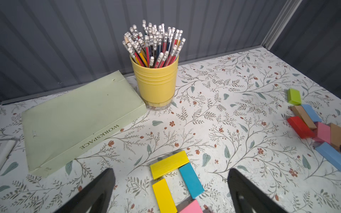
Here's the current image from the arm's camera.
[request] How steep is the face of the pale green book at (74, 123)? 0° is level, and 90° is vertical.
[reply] 2 degrees
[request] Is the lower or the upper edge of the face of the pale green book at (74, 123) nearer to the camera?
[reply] lower
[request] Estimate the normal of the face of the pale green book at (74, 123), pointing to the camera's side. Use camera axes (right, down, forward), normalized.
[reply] (0.05, -0.58, -0.81)
